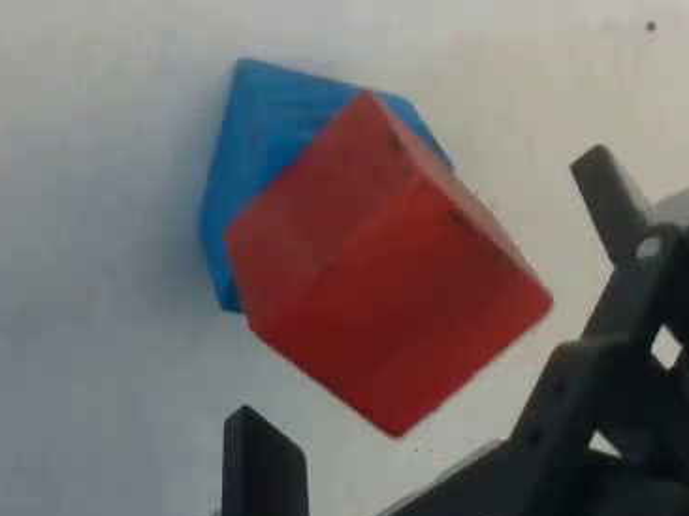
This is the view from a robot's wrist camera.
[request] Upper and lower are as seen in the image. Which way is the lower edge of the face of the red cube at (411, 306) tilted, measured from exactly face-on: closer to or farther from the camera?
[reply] farther
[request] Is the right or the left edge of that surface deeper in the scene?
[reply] right
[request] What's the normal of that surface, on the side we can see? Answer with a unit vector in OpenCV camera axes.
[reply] [0.16, 0.49, -0.86]
